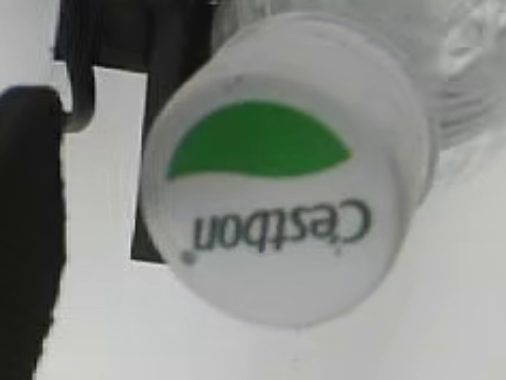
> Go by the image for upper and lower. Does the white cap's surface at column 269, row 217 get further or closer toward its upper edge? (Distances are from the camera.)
closer
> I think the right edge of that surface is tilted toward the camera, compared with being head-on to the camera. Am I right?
yes
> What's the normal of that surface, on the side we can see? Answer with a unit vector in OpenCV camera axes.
[-0.27, 0.40, -0.87]
